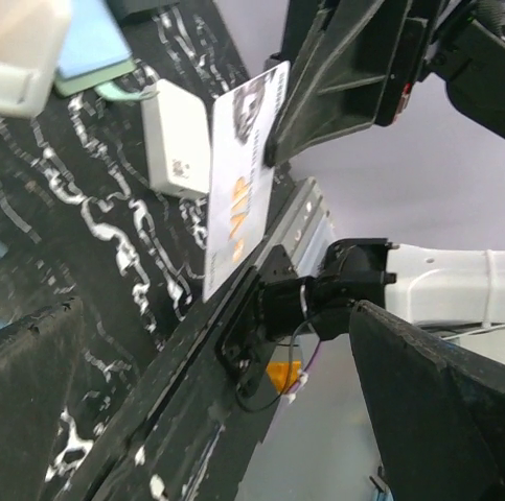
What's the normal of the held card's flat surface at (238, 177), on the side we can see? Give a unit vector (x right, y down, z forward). x=0.87, y=0.36, z=-0.35
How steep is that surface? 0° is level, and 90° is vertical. 35°
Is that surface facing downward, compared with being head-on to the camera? yes
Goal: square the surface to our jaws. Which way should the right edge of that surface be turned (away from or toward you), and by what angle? turn it toward me by 58°
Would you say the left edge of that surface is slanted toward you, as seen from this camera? yes
